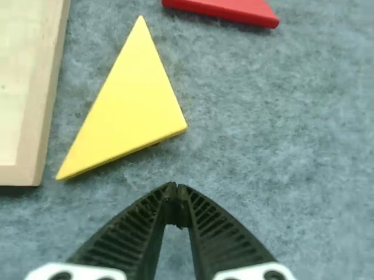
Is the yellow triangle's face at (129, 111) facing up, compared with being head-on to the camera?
Yes.
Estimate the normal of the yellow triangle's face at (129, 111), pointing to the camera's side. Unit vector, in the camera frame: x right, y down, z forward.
[0.04, -0.16, -0.99]
